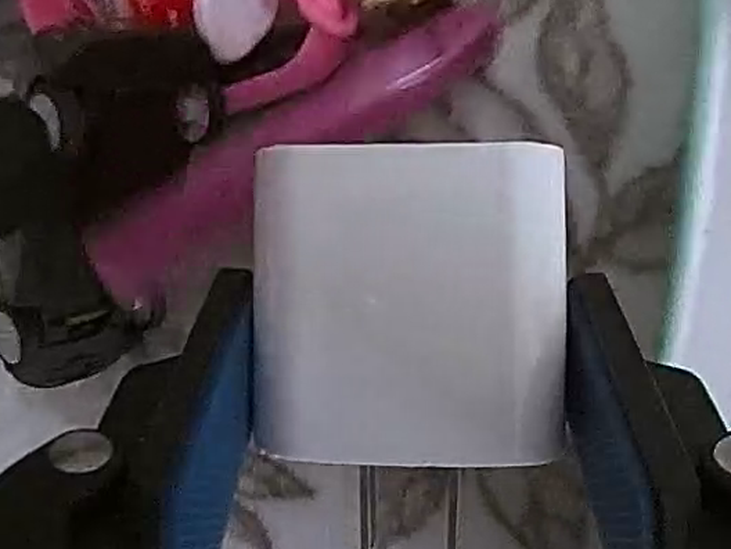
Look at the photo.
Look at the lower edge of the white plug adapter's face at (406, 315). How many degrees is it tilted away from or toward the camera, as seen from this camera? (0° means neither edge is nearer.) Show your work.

Normal (right, down, forward): x=-0.09, y=0.04, z=-1.00
Result: 5 deg away

